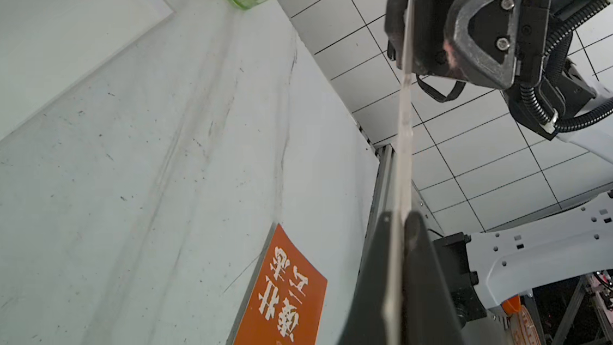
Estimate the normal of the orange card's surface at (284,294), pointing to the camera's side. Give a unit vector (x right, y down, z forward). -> [0.79, -0.29, -0.54]
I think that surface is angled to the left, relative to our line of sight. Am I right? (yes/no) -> no
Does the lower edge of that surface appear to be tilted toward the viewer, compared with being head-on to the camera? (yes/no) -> yes
